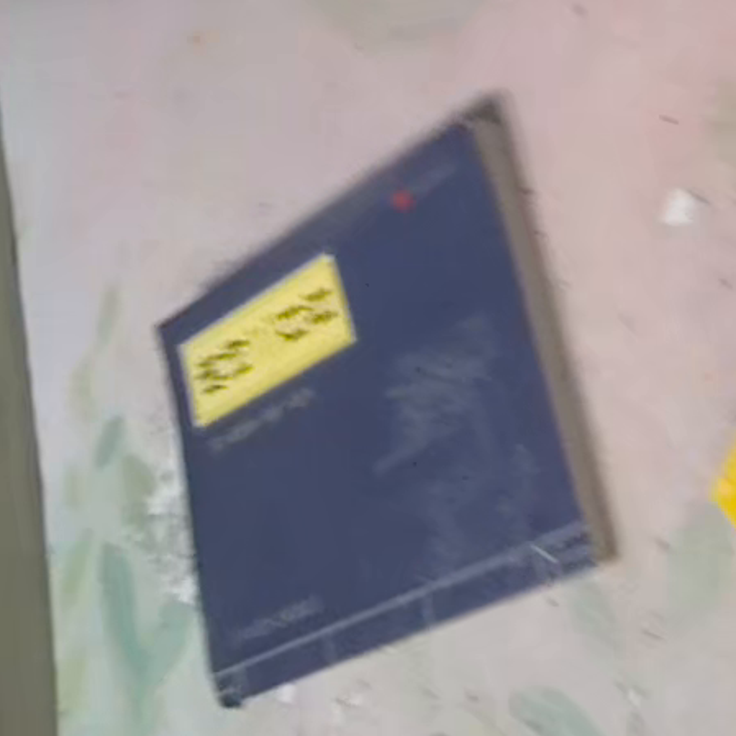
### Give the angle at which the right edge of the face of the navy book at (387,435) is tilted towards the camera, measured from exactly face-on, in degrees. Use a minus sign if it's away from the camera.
44

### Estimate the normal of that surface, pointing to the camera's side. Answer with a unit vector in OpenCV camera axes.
x=-0.71, y=0.05, z=-0.70

